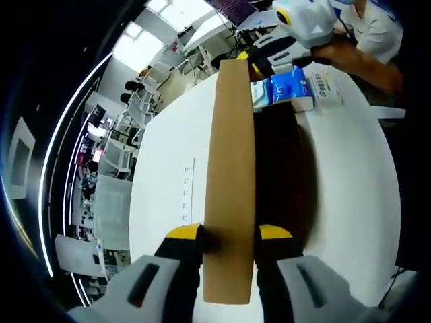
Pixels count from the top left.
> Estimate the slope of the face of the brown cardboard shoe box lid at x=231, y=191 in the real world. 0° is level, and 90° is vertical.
27°
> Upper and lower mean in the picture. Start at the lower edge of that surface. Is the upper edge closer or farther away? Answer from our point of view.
farther away
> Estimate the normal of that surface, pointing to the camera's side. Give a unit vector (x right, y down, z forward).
x=-0.19, y=-0.35, z=-0.92
